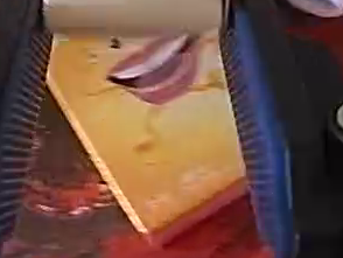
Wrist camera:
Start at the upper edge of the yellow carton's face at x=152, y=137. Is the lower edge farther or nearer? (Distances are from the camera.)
Nearer.
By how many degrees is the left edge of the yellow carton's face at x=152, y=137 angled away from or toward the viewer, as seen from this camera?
Away by 4 deg.
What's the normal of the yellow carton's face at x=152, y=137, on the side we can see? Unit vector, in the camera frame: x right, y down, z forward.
x=-0.04, y=-0.27, z=-0.96
